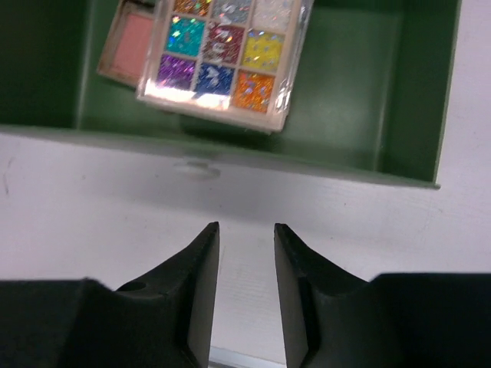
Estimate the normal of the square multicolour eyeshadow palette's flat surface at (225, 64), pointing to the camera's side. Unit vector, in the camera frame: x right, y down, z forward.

[-0.13, 0.00, -0.99]

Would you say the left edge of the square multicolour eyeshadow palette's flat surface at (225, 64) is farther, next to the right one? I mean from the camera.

yes

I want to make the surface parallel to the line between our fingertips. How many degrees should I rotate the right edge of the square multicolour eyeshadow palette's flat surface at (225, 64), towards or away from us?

turn it 7° away from us

